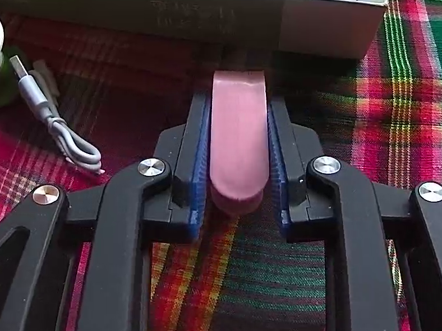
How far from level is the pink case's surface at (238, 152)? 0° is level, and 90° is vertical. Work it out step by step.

Normal (right, down, forward): x=-0.18, y=-0.20, z=-0.96
Up: x=-0.08, y=-0.24, z=-0.97
Result: 6°

